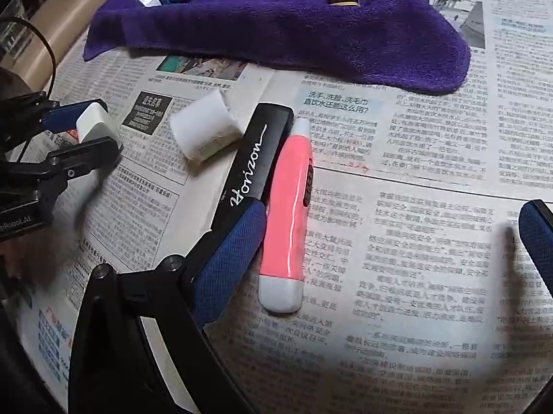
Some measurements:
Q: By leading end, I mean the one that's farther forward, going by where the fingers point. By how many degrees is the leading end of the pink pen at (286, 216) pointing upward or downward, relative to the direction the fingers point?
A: 42° upward.
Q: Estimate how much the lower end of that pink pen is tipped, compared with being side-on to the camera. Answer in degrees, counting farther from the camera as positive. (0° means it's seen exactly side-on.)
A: -14
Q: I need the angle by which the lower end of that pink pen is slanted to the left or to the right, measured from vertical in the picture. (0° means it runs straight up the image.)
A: 7° to the left.
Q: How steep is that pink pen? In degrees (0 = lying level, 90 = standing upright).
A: 2°.
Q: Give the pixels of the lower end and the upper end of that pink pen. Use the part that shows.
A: (279, 314) and (302, 118)
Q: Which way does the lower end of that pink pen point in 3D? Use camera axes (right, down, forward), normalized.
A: [-0.16, 0.96, -0.24]
